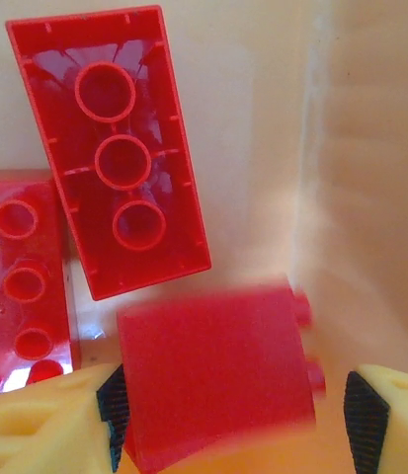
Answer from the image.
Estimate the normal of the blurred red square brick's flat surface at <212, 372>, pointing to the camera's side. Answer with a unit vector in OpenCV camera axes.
x=0.14, y=-0.10, z=-0.99

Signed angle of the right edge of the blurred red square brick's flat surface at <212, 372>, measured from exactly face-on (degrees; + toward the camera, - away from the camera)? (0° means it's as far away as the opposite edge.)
-9

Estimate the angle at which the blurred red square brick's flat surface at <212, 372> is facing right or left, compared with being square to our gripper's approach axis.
right by 16 degrees

